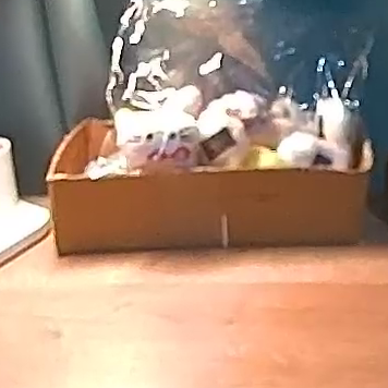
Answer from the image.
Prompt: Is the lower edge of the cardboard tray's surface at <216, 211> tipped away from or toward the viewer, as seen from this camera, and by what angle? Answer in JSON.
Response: {"direction": "away", "degrees": 28}

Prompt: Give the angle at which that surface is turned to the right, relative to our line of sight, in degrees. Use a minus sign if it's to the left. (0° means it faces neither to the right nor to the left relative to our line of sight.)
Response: -3

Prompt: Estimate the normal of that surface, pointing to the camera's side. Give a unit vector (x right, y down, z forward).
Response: (-0.09, 0.45, -0.89)

